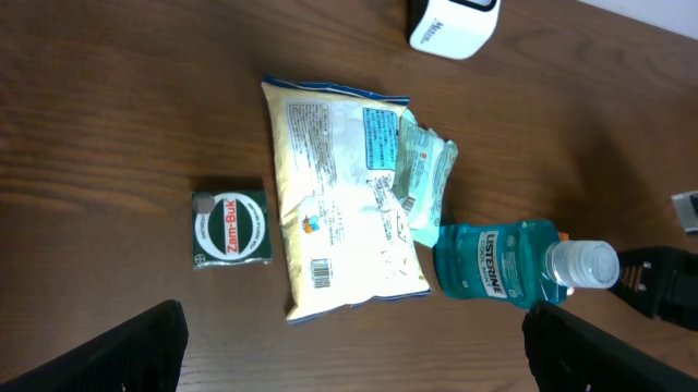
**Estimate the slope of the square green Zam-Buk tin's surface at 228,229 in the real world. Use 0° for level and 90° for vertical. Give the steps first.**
Normal (right, down, forward): (0.36, -0.17, -0.92)
Up: (0.34, -0.16, -0.93)
Result: 2 degrees

